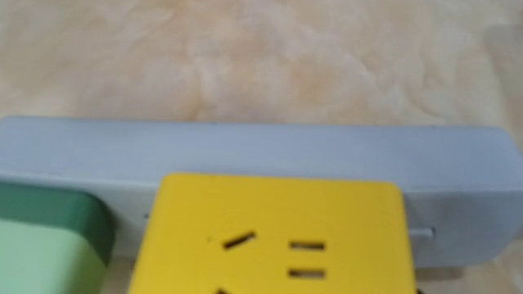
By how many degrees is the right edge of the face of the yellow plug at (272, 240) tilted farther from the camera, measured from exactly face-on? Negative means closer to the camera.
1
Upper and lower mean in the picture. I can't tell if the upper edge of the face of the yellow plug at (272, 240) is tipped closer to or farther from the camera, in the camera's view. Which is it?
farther from the camera
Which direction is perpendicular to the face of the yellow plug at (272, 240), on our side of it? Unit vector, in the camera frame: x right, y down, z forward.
[-0.01, -0.67, -0.74]
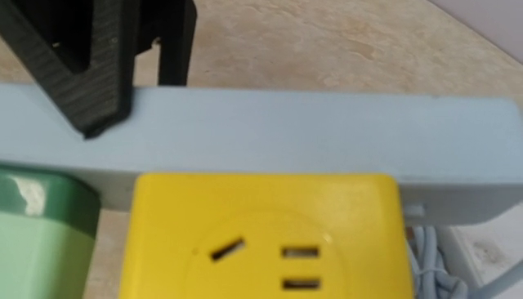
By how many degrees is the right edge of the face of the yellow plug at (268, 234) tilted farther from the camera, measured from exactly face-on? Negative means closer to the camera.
1
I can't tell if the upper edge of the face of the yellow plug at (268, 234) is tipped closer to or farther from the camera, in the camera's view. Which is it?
farther from the camera
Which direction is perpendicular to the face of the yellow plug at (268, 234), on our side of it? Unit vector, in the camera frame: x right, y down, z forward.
[0.01, -0.50, -0.87]
